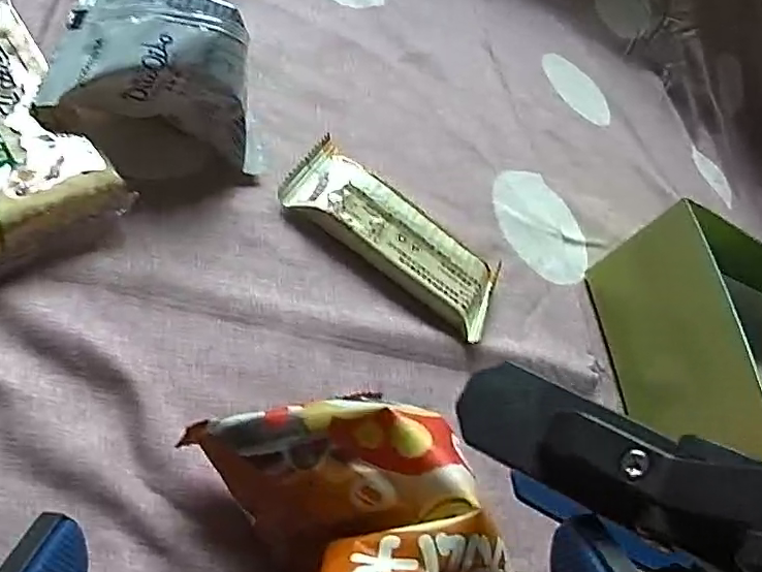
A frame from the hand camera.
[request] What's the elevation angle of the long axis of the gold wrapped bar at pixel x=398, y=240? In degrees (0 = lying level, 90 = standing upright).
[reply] 1°.
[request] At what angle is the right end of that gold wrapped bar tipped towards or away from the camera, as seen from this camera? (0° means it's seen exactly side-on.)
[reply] Away by 5°.
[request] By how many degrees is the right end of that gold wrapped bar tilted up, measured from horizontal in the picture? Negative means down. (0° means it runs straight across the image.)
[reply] -38
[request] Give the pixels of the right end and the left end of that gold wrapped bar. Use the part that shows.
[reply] x=498, y=320 and x=296, y=163
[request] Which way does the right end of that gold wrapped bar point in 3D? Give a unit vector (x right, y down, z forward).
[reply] (0.79, 0.61, 0.11)
